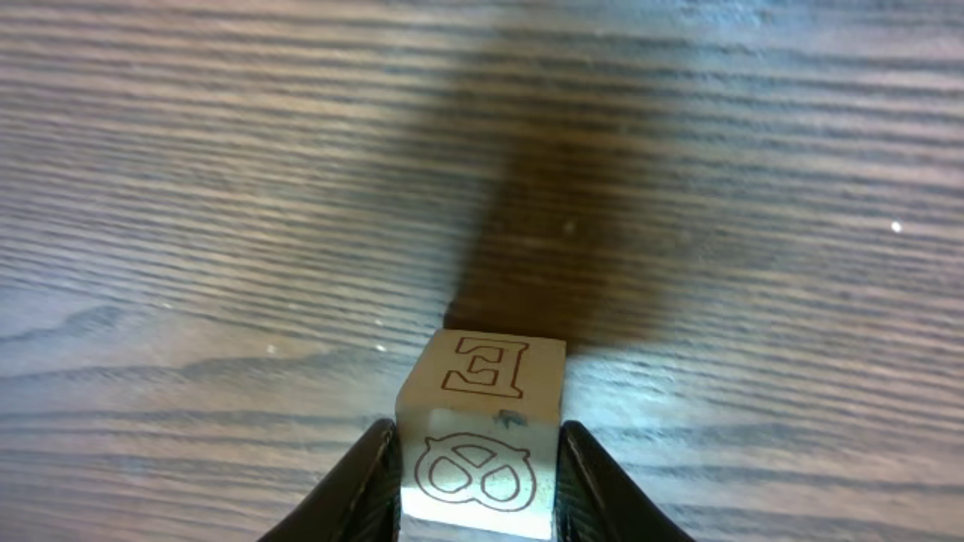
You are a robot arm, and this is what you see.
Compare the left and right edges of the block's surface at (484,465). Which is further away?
left
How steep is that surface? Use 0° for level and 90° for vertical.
9°
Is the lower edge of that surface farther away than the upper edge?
yes
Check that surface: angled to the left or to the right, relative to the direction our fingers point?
left
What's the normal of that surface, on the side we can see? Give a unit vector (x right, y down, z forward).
(-0.14, 0.19, -0.97)
